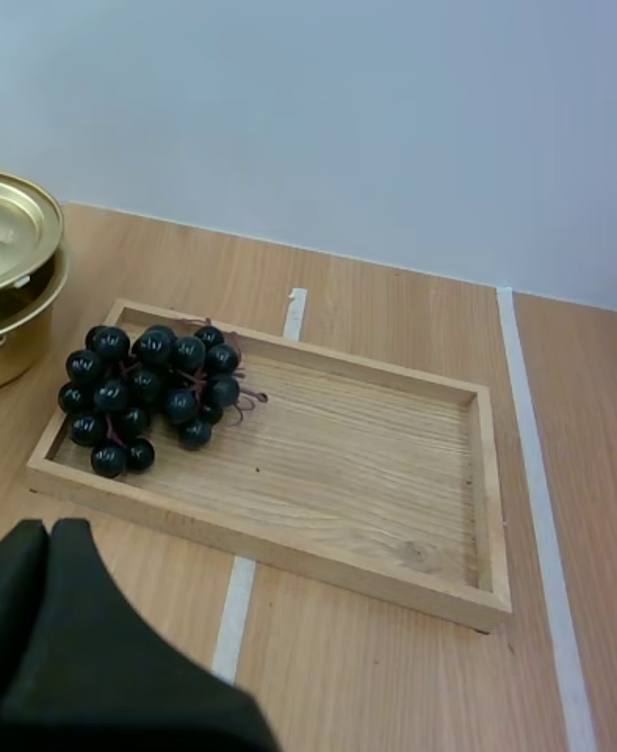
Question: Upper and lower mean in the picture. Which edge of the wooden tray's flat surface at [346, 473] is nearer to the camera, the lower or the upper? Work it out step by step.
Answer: Normal (right, down, forward): x=0.23, y=-0.68, z=-0.70
Result: the lower edge

